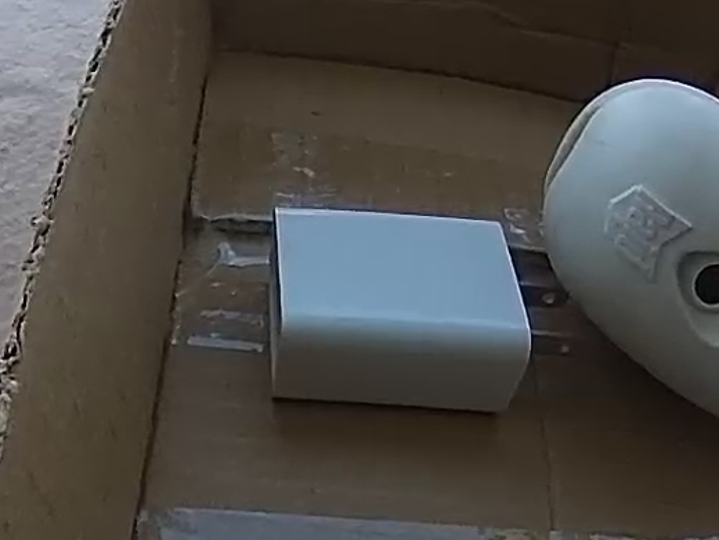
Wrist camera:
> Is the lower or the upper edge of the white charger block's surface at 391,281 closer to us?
The lower edge.
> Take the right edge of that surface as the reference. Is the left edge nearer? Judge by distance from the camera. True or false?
True.
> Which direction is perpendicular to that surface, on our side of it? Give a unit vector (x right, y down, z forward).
(0.16, -0.68, -0.71)
